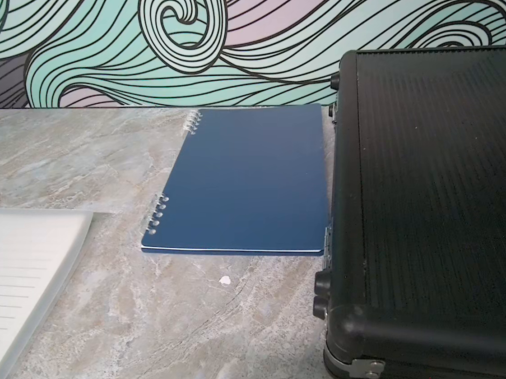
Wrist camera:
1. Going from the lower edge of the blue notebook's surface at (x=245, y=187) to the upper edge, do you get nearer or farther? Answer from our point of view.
farther
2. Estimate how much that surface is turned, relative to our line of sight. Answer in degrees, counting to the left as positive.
7
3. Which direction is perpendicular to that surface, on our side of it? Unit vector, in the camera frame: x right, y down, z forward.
[-0.06, -0.79, -0.61]
